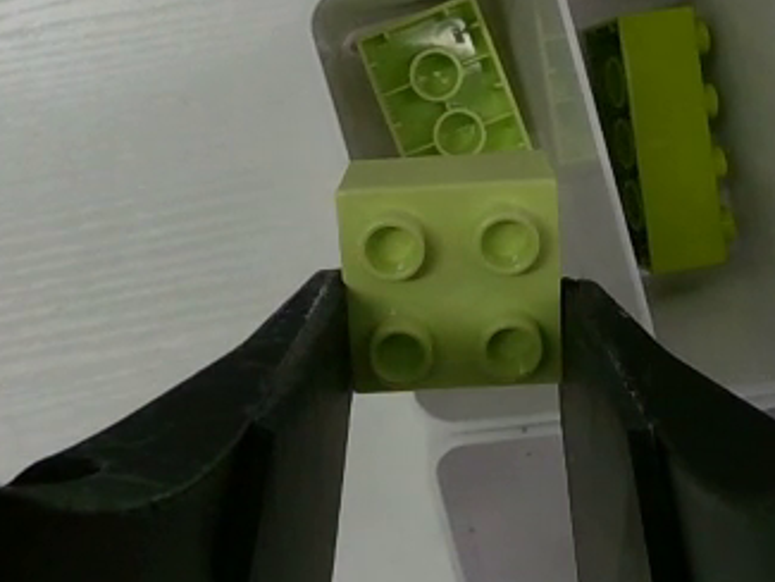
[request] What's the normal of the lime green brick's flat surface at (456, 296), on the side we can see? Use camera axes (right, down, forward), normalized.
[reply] [-0.04, 0.33, -0.94]
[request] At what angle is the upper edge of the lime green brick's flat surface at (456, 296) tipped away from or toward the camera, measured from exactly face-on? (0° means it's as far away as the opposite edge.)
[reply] Toward by 20°
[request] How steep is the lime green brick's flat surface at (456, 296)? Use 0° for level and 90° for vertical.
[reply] 9°
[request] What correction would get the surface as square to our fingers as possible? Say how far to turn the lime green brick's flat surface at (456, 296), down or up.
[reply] Turn it down by 37°
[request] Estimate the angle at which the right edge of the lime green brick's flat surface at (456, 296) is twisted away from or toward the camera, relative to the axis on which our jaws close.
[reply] Away by 3°
